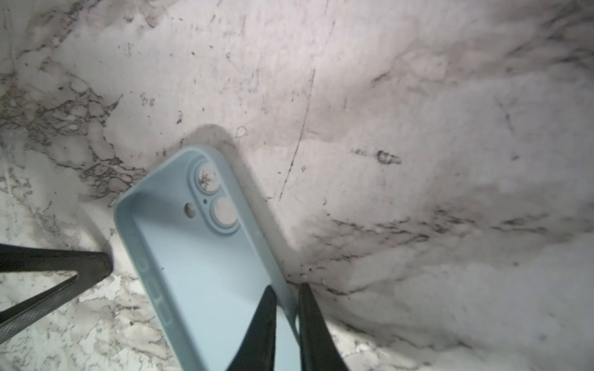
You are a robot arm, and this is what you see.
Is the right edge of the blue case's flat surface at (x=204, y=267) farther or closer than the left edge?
closer
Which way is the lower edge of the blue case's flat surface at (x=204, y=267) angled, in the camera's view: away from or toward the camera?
away
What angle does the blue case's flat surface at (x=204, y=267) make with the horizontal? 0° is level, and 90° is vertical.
2°
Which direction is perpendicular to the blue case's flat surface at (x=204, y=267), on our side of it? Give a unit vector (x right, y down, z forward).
x=-0.26, y=0.17, z=-0.95
